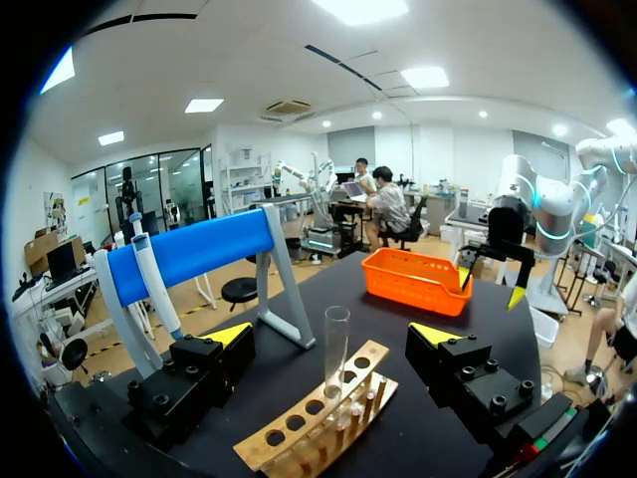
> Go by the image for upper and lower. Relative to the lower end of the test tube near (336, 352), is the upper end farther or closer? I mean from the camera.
closer
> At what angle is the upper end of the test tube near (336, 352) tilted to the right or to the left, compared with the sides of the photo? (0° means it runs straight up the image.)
to the right by 3 degrees
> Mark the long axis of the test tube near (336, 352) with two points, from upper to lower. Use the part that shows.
(339, 306) and (333, 398)
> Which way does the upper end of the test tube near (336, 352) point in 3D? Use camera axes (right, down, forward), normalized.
(0.00, -0.96, -0.28)
